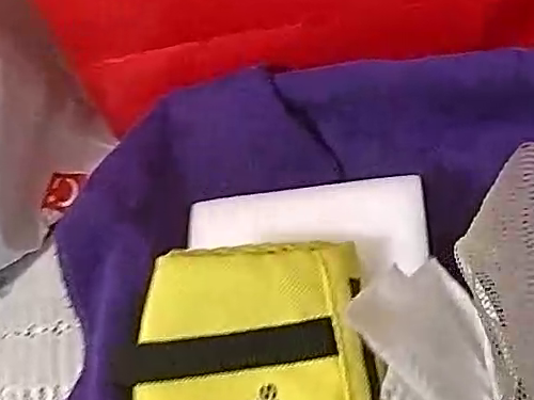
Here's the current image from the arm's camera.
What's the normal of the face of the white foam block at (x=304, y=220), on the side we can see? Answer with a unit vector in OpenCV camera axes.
x=-0.29, y=-0.50, z=-0.81

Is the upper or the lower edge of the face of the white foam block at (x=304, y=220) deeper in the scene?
upper

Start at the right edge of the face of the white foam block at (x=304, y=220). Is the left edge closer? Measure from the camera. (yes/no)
no

